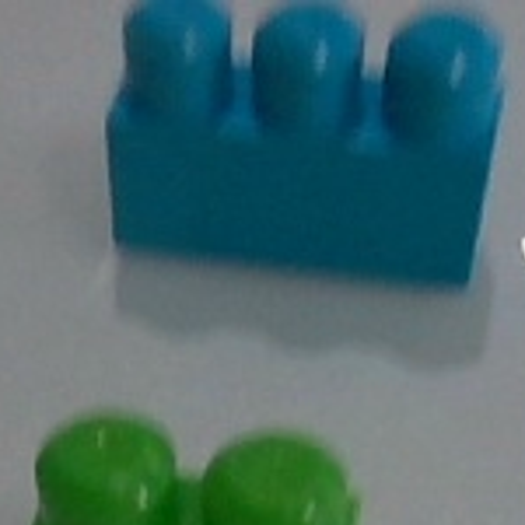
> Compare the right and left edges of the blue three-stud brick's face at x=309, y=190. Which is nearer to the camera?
The right edge
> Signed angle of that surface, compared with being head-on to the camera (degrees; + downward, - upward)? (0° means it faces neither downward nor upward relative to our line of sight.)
31
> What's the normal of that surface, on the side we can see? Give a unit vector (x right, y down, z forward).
[-0.19, 0.54, -0.82]
